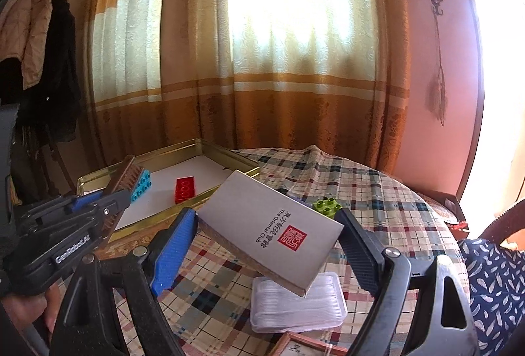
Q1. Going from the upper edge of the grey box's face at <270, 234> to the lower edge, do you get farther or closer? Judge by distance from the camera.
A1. closer

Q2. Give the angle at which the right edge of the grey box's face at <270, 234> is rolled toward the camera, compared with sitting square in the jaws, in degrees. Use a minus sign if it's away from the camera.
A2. 7

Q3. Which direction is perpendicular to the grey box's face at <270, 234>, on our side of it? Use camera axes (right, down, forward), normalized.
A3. [-0.13, -0.60, -0.79]

